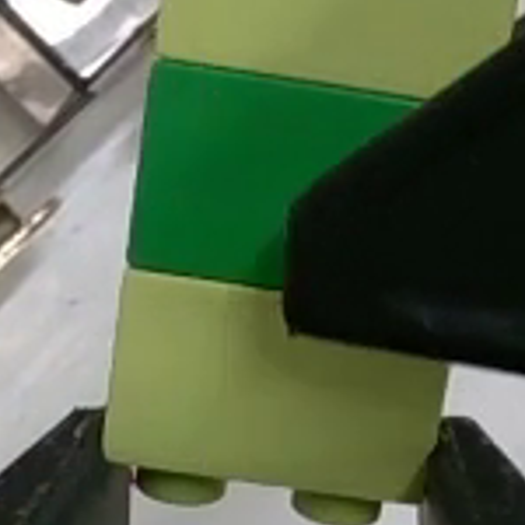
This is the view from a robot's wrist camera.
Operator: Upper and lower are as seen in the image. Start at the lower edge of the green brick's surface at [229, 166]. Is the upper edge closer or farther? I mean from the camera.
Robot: closer
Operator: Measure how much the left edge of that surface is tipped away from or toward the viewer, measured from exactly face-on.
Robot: away by 4 deg
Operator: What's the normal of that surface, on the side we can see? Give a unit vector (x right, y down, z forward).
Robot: x=-0.04, y=0.23, z=-0.97
